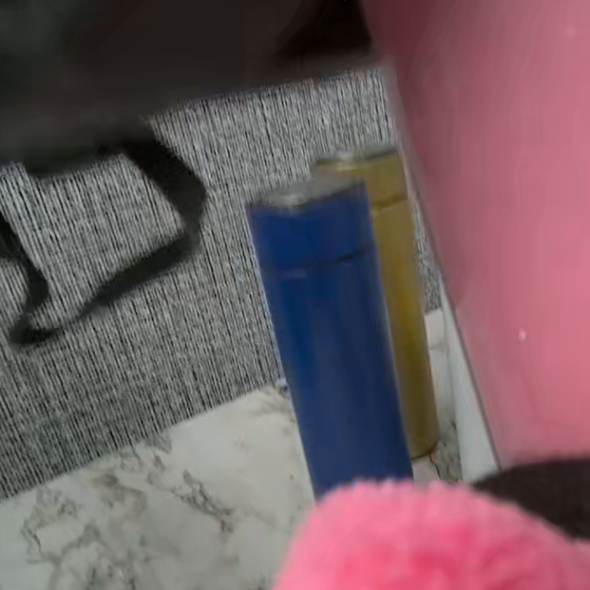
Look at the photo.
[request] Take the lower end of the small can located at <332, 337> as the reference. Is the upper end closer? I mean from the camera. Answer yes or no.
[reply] Yes
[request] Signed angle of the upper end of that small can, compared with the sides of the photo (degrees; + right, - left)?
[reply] -10
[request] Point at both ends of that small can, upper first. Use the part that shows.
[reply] <304, 179> and <359, 489>
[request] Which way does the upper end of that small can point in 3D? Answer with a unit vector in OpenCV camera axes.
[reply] x=-0.18, y=-0.93, z=-0.31
